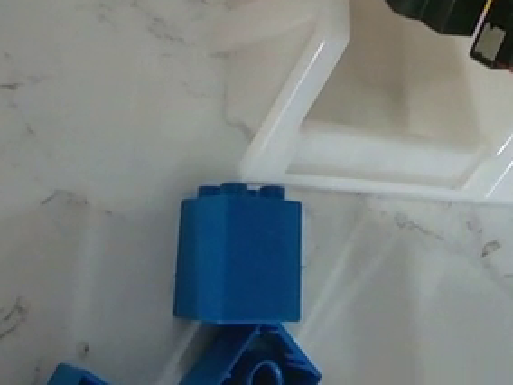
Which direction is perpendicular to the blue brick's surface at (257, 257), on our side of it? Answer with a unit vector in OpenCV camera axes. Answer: [0.54, -0.07, -0.84]
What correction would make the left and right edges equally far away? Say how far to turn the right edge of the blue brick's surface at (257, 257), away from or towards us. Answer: Turn it towards us by 33 deg
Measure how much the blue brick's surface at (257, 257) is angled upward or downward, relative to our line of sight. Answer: 0 deg
